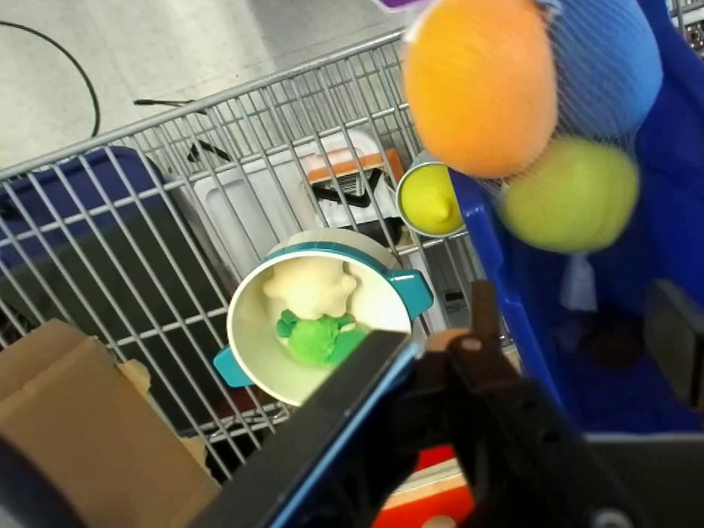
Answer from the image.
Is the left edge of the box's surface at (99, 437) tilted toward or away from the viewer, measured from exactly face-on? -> toward the viewer
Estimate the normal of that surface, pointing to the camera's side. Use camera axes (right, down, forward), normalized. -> (0.76, -0.27, -0.59)
